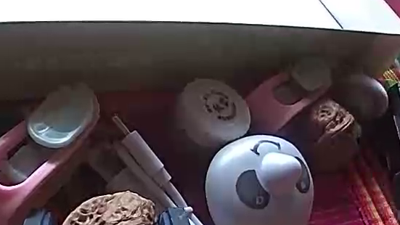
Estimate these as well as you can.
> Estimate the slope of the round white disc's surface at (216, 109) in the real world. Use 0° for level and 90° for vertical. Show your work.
Normal (right, down, forward): x=0.39, y=-0.60, z=-0.70
Up: x=0.37, y=-0.63, z=-0.68
Result: 2°
